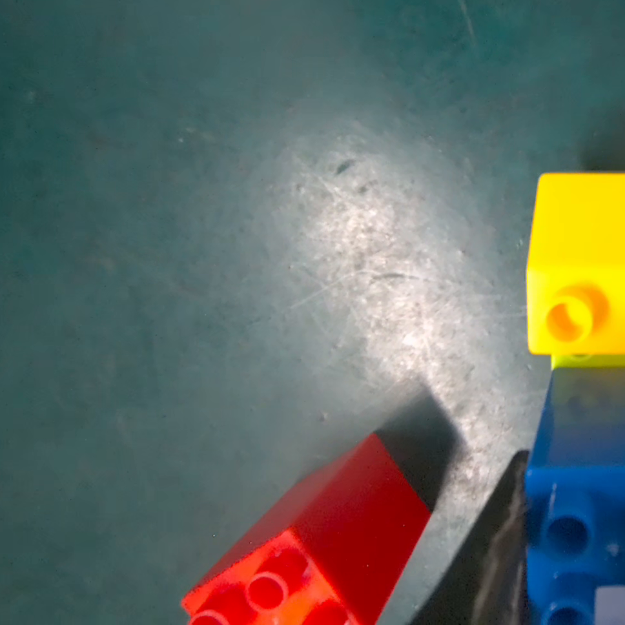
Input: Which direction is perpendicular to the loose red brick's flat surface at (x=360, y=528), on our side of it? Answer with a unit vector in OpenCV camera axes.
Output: [0.66, -0.50, -0.57]
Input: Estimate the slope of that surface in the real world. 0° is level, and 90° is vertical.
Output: 89 degrees
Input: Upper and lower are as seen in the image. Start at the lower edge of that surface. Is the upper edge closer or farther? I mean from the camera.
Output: Farther
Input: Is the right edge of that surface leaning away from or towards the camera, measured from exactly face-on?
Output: Away
